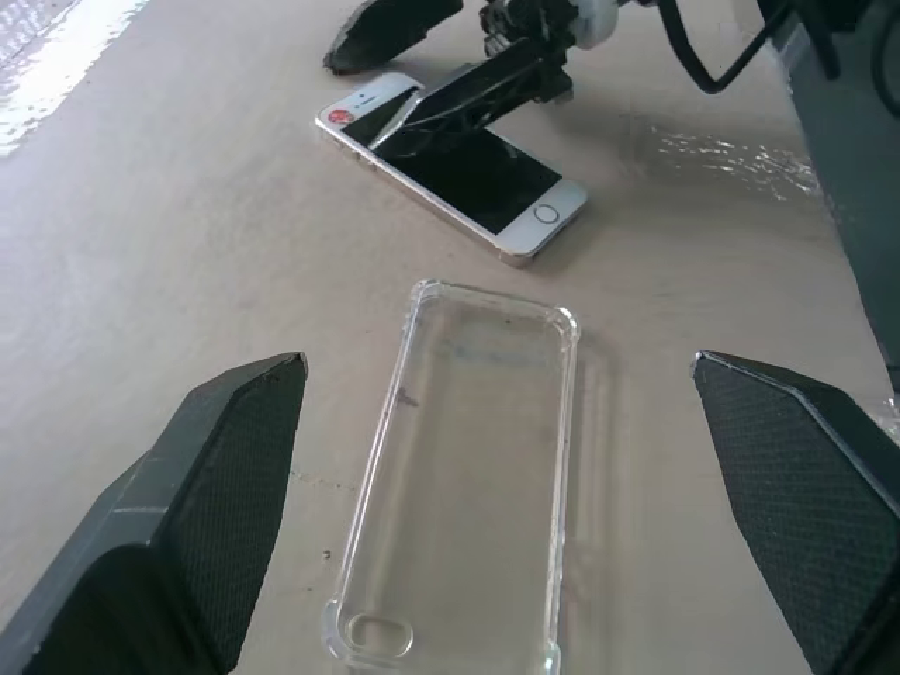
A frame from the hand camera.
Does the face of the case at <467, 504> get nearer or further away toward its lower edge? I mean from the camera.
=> Nearer
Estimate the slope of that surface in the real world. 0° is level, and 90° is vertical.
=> 0 degrees
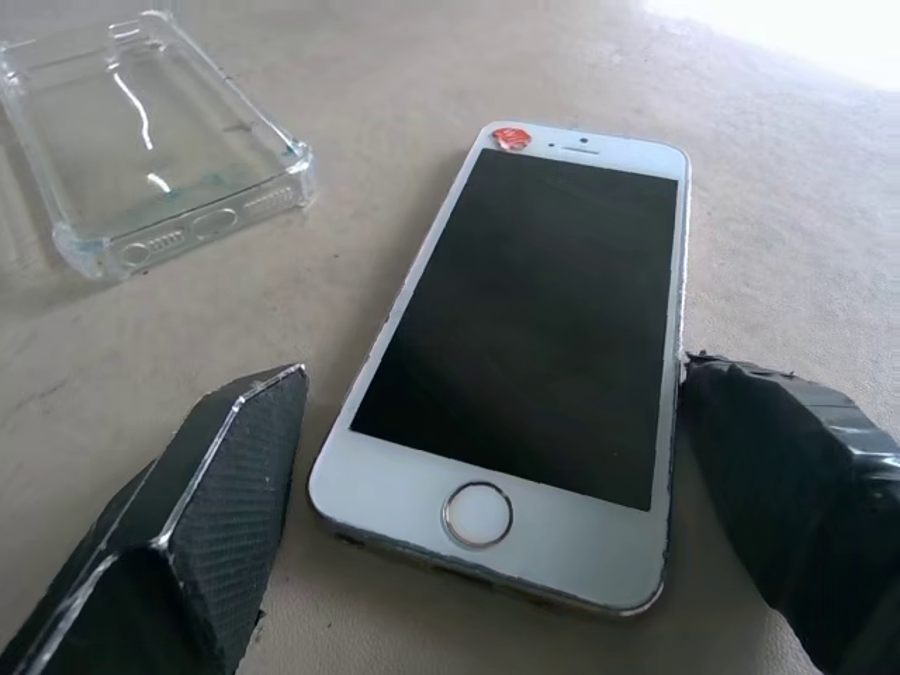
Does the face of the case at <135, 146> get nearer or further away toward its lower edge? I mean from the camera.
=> Nearer
